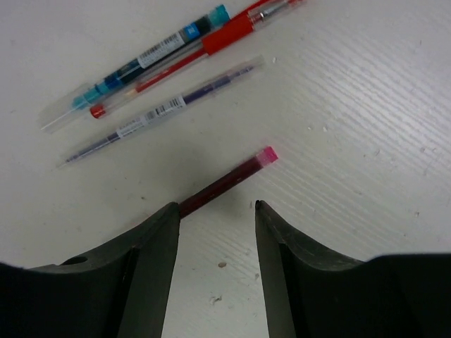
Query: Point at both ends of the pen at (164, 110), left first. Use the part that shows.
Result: (58, 165) and (263, 60)
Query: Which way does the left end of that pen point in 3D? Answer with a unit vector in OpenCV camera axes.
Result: (-0.90, 0.40, 0.18)
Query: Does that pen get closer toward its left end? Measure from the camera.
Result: nope
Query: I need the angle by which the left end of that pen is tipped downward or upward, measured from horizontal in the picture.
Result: downward by 27°
